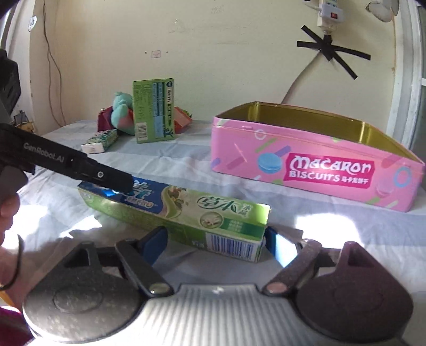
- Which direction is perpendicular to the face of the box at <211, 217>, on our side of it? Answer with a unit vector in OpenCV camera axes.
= x=-0.06, y=-0.83, z=-0.56
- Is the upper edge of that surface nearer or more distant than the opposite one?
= more distant
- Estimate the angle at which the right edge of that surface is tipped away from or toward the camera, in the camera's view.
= 5 degrees toward
